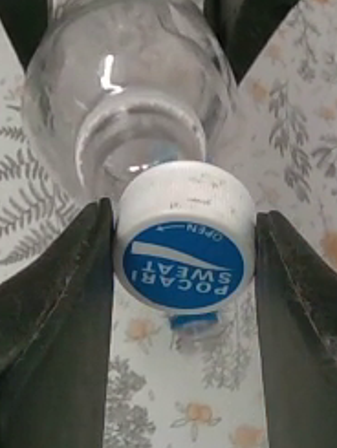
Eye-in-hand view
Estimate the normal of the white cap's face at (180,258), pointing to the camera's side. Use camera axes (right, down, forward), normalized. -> (-0.05, 0.62, -0.78)
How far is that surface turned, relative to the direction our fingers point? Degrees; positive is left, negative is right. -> 1
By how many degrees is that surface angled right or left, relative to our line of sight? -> Left by 3°.
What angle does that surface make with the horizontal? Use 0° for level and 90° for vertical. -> 63°.
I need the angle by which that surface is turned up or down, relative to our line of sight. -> Down by 41°.
